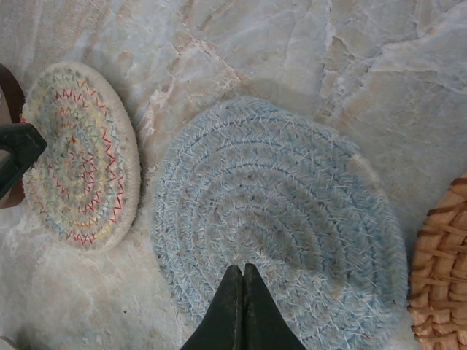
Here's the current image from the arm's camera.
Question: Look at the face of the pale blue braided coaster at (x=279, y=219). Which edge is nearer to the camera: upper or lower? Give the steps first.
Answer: Normal (right, down, forward): [-0.51, 0.14, -0.85]
Result: Upper.

